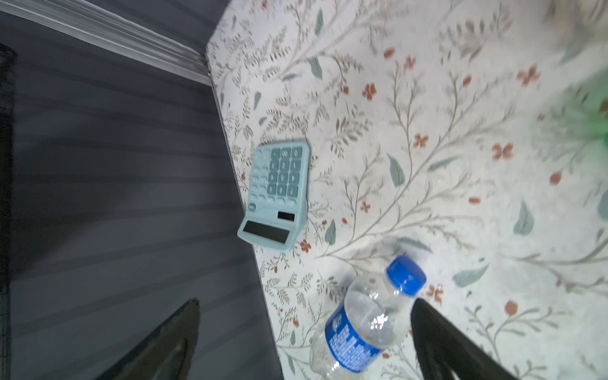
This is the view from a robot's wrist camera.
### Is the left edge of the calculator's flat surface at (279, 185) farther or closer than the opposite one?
Farther.

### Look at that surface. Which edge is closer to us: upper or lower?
Lower.

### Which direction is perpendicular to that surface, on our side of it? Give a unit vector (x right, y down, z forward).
(-0.62, -0.10, -0.78)

